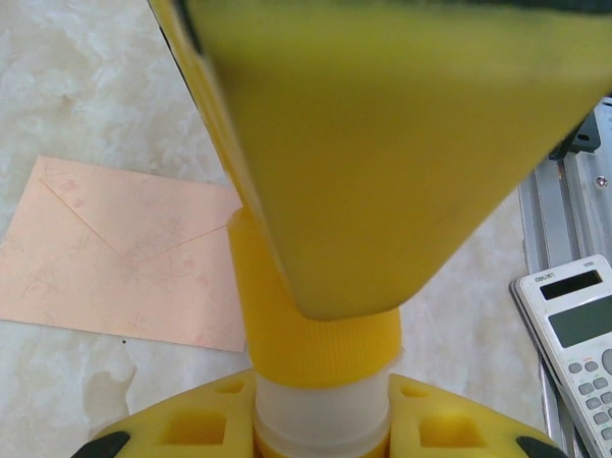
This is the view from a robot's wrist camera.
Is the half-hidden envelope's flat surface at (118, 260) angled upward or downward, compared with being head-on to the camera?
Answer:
up
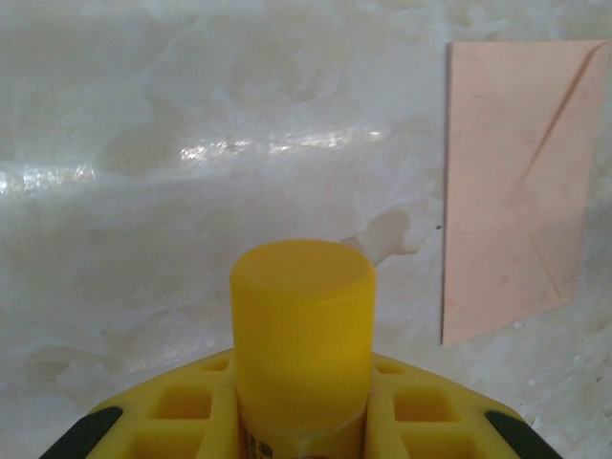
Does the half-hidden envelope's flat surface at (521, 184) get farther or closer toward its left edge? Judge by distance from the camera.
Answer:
closer
